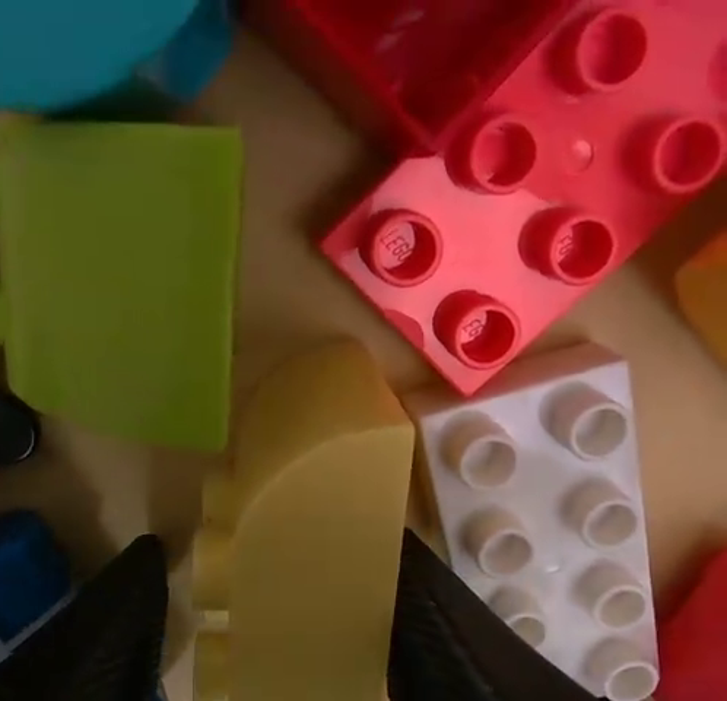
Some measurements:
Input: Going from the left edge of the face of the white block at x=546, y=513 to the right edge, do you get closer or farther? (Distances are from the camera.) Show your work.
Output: Normal (right, down, forward): x=0.18, y=0.28, z=-0.94
Result: Farther
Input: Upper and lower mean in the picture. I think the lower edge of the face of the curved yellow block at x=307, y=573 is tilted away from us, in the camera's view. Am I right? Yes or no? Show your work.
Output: Normal (right, down, forward): x=0.13, y=0.30, z=-0.95
Result: Yes
